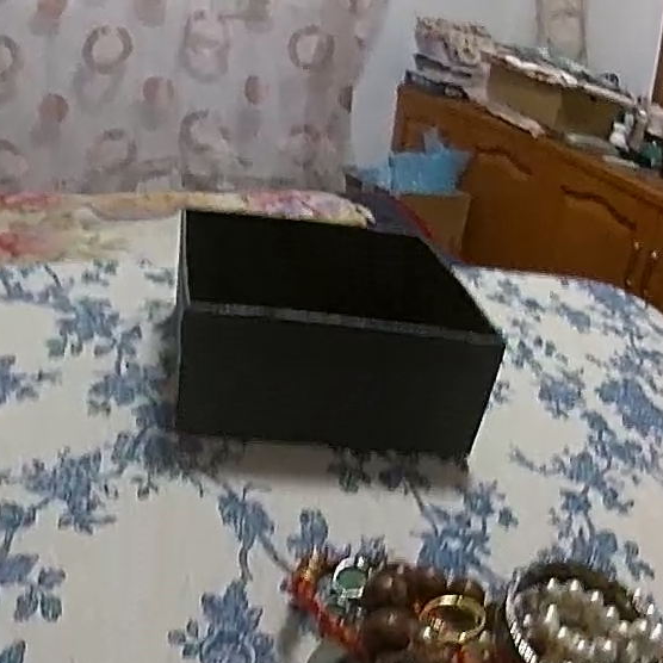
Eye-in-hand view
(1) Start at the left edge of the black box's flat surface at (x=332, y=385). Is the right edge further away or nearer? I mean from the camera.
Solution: further away
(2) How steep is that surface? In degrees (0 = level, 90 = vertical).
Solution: 89°
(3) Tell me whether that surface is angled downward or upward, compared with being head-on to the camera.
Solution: downward
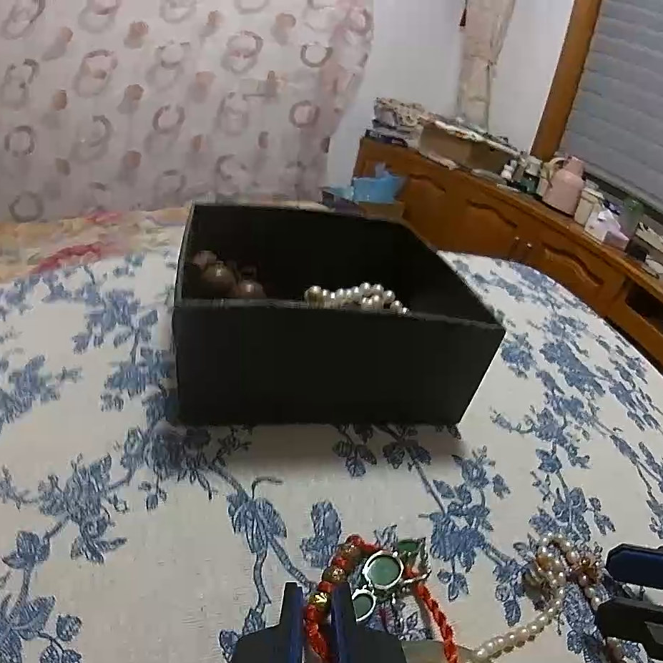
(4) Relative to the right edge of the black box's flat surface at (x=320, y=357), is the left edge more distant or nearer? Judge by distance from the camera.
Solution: nearer
